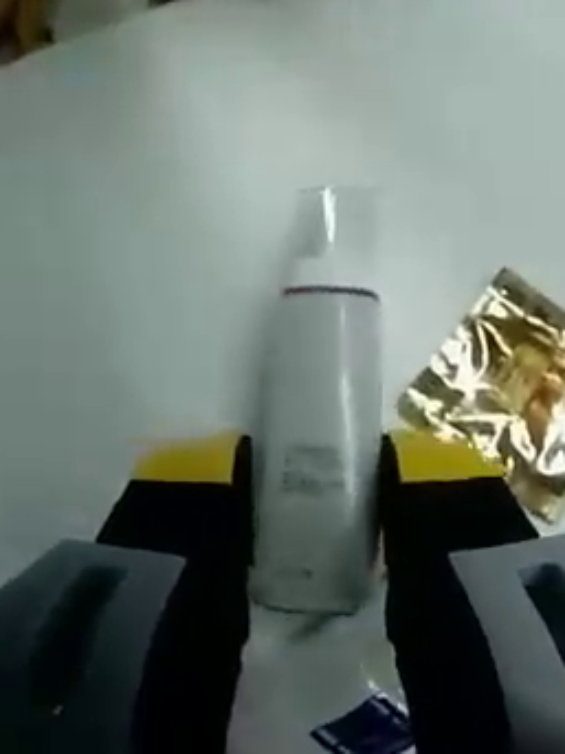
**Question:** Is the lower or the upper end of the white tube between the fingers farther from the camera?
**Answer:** upper

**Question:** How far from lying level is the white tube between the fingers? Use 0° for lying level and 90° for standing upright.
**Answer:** 8 degrees

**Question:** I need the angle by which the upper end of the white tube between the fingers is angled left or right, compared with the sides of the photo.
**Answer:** 3 degrees right

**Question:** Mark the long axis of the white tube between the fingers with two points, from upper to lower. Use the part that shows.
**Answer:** column 331, row 190 and column 309, row 611

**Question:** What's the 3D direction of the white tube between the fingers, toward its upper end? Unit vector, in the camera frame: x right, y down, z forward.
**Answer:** [0.10, -0.86, 0.50]

